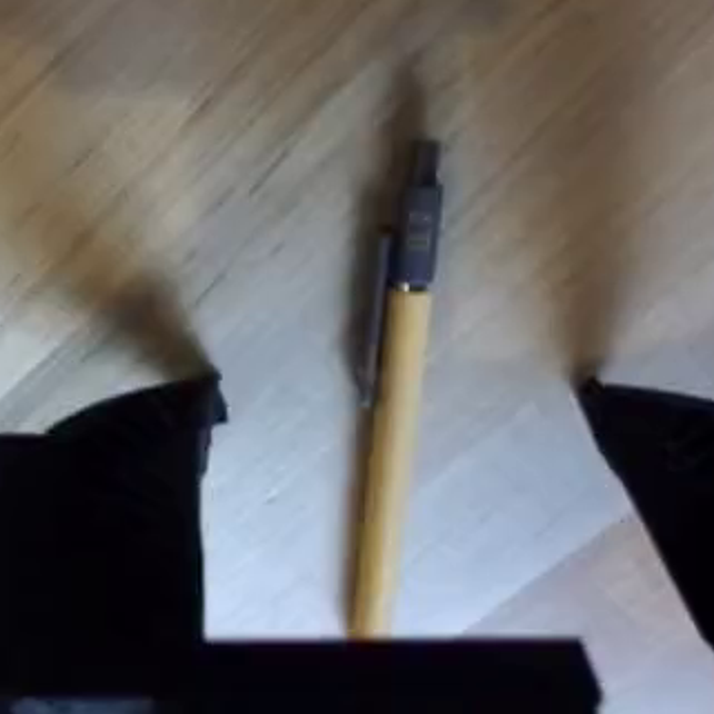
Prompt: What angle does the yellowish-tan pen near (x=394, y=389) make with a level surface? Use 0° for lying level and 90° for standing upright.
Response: 2 degrees

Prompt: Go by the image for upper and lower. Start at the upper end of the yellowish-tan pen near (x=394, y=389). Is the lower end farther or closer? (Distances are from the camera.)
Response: Farther

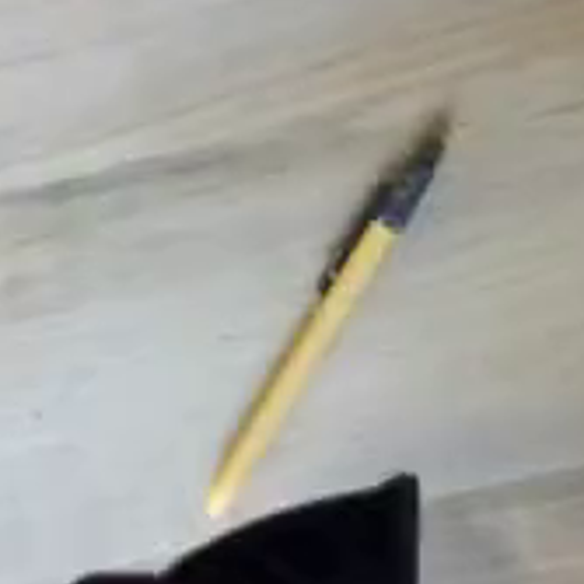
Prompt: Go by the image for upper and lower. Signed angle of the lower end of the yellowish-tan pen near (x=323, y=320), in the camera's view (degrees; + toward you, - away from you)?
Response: 2

